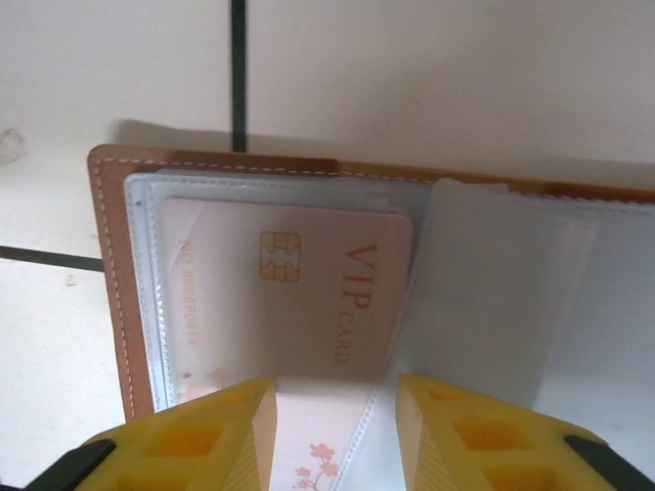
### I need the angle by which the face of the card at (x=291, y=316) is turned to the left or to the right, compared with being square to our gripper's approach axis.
left by 6 degrees

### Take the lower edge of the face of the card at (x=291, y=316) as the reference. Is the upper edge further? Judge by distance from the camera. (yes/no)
no

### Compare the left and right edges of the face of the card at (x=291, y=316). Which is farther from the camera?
left

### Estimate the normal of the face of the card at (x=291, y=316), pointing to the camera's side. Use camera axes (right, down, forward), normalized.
x=-0.12, y=0.33, z=-0.94

